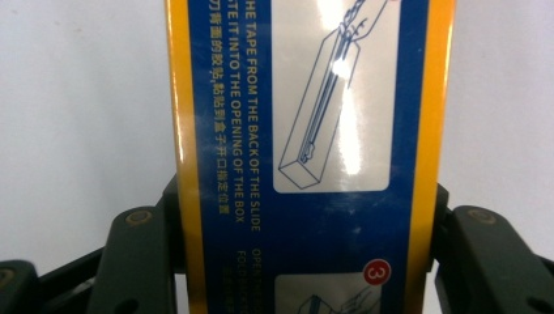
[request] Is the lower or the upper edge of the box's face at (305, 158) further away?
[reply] lower
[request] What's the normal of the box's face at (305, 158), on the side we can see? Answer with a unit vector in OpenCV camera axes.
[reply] x=0.01, y=0.20, z=-0.98
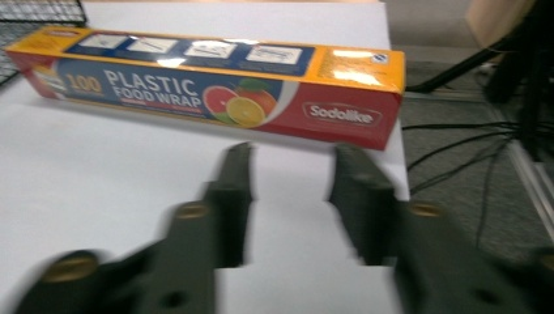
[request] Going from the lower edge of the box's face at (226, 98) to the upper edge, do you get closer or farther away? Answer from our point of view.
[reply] closer
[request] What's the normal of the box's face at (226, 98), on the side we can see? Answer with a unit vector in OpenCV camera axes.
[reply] x=-0.30, y=0.67, z=-0.67
